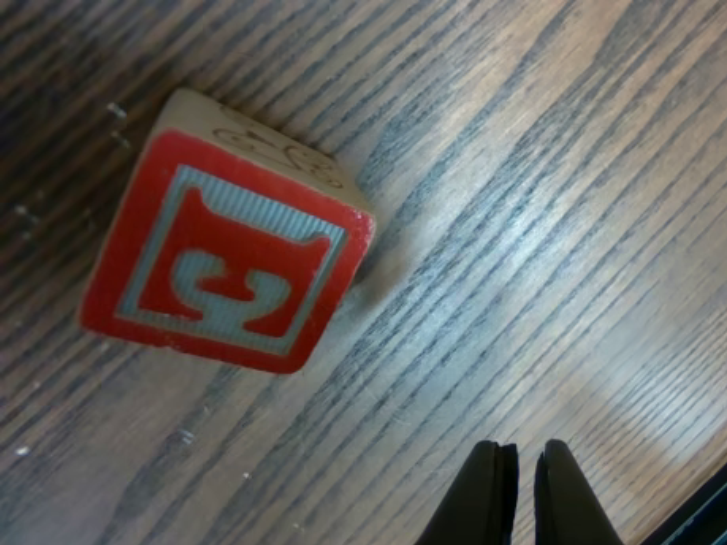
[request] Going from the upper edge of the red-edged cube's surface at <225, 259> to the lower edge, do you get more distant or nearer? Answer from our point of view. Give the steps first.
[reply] Normal (right, down, forward): [0.19, 0.42, -0.88]
Result: More distant
